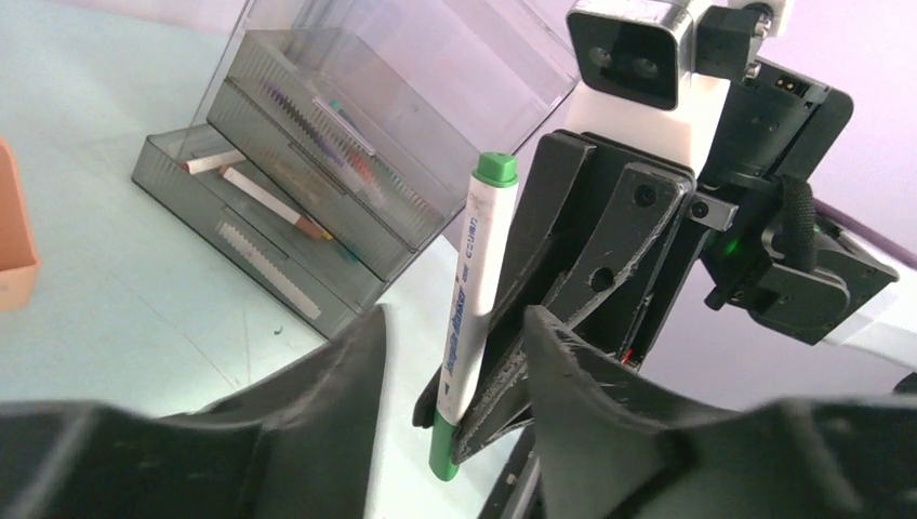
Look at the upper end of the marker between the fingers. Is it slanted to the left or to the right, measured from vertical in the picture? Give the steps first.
Ends: upper <501, 153>; lower <438, 479>
Result: Right
